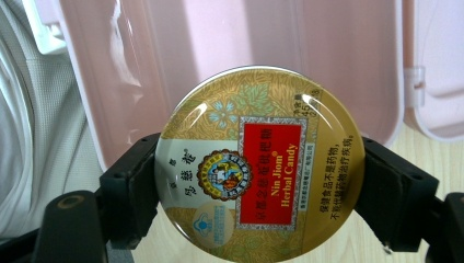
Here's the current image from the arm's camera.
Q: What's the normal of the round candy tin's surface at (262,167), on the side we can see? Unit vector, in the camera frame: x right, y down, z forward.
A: [0.01, 0.23, -0.97]
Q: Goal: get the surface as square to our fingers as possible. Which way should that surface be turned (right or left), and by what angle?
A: 0°
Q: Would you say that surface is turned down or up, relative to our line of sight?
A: down
